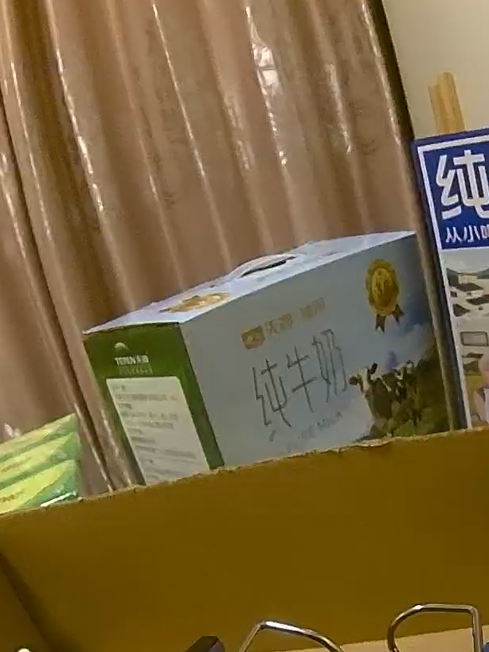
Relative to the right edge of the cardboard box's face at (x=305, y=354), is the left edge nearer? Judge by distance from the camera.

Yes

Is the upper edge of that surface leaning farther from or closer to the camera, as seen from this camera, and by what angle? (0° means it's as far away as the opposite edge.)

2 degrees farther

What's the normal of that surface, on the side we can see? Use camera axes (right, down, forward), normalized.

(0.66, -0.06, -0.75)

